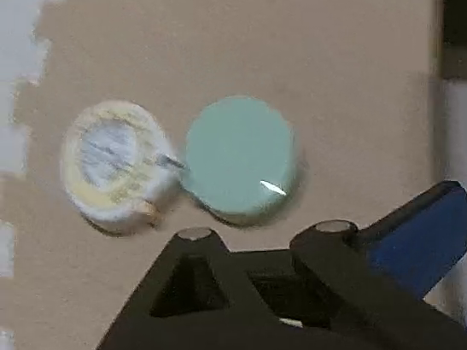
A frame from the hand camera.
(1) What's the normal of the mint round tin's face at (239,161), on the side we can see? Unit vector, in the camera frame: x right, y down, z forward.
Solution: x=-0.30, y=-0.39, z=-0.87
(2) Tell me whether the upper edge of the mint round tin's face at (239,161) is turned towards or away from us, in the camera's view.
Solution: Away
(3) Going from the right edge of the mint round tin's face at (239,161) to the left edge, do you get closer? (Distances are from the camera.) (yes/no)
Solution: No
